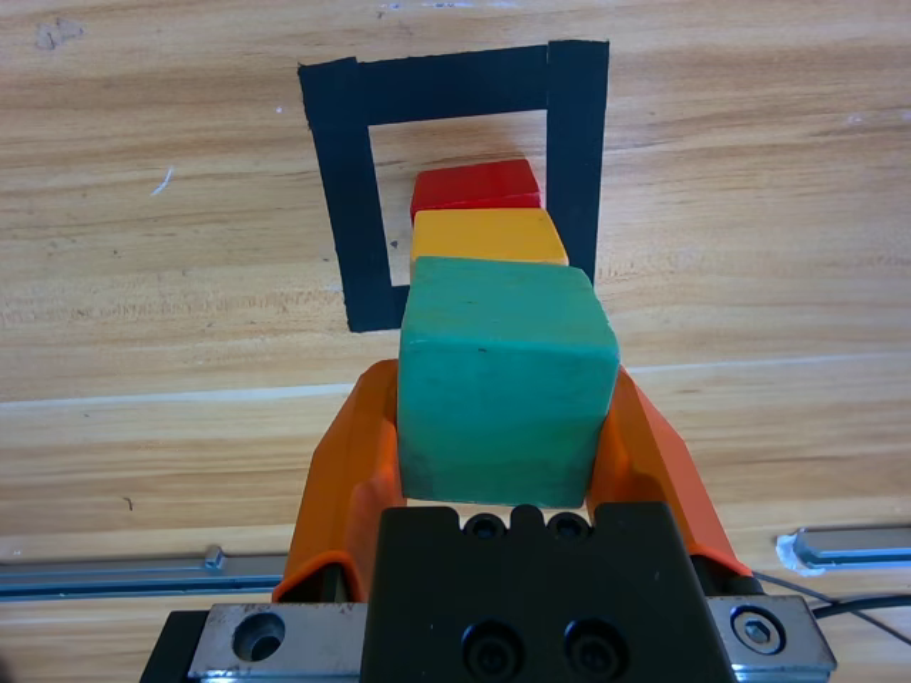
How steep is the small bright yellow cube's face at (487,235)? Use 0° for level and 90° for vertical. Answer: 88 deg
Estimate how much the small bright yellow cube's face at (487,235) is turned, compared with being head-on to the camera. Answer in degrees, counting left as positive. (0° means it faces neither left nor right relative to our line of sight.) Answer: -4
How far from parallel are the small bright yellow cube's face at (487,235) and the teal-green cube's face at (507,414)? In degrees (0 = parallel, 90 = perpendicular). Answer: 87 deg
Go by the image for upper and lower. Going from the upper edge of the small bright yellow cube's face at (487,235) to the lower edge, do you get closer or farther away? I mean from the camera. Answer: closer
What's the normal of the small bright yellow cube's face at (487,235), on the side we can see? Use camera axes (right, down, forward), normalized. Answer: [0.00, -0.84, -0.54]
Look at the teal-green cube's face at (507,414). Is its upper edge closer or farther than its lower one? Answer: closer
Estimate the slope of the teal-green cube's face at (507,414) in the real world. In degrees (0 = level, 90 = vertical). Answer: 2 deg
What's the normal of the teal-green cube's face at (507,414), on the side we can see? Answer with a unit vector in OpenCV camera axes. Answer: [-0.03, 0.50, -0.87]
